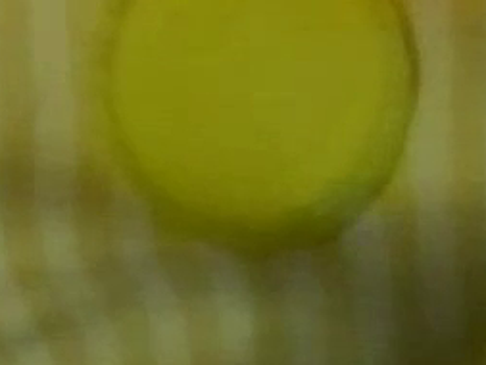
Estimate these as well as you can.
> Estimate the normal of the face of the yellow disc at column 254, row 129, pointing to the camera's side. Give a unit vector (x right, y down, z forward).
(-0.22, -0.23, -0.95)
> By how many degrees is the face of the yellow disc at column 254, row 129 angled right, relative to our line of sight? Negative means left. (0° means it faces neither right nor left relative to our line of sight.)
-13
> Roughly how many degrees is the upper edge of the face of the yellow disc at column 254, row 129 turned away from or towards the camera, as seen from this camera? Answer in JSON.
{"direction": "away", "degrees": 15}
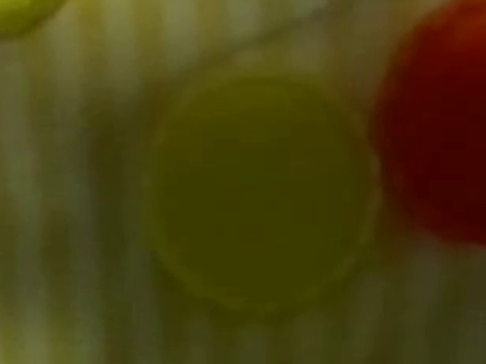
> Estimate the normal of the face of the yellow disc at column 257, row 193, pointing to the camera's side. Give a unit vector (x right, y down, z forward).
(-0.05, 0.08, -1.00)
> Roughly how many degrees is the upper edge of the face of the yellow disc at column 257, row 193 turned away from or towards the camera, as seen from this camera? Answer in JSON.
{"direction": "towards", "degrees": 5}
